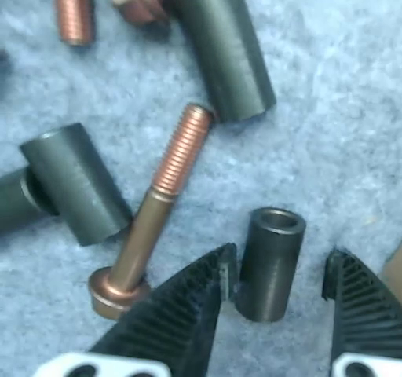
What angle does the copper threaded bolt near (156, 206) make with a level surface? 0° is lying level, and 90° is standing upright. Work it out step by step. Ends: upper (200, 106); lower (107, 317)
Axis, lower to upper (right, down, forward): x=0.40, y=-0.86, z=-0.33
Up: x=-0.19, y=0.34, z=-0.92
Result: 4 deg
